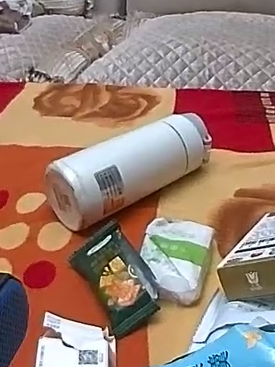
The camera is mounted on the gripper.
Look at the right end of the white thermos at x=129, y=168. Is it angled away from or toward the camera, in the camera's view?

away

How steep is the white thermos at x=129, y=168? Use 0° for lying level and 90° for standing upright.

0°

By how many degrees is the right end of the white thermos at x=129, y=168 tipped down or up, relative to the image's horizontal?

26° up

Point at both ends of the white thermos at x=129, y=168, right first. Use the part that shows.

x=207, y=130 and x=50, y=207

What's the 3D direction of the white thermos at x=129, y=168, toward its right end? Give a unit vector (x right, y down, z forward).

x=0.75, y=-0.39, z=0.53

